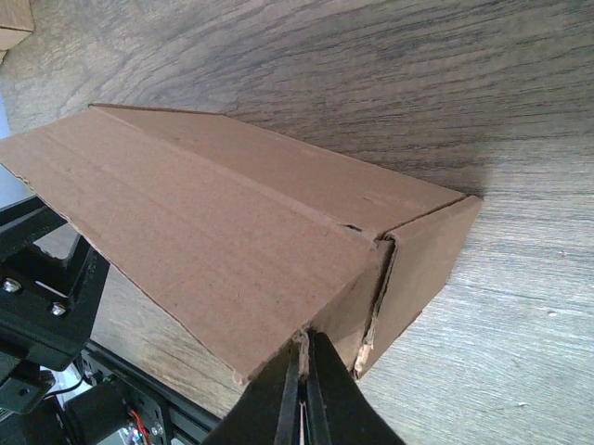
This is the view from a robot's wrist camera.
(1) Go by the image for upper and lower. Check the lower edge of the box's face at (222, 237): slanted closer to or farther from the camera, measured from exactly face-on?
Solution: closer to the camera
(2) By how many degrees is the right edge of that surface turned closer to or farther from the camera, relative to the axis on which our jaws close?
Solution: 1 degree closer to the camera
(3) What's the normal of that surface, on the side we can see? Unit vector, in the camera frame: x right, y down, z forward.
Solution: (-0.03, -0.78, -0.63)
